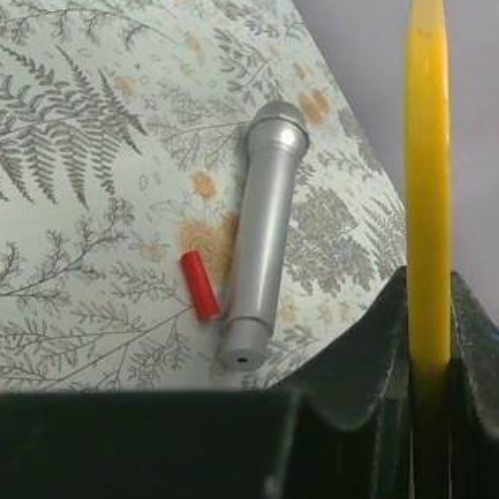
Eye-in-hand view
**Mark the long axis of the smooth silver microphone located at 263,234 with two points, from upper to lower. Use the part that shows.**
286,102 and 240,370

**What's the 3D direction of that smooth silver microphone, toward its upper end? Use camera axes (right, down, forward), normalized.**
(0.13, -0.74, 0.66)

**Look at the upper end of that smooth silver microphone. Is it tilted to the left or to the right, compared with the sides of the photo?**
Right

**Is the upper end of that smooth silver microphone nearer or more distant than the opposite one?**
More distant

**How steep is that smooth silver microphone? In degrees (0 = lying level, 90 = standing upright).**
3°

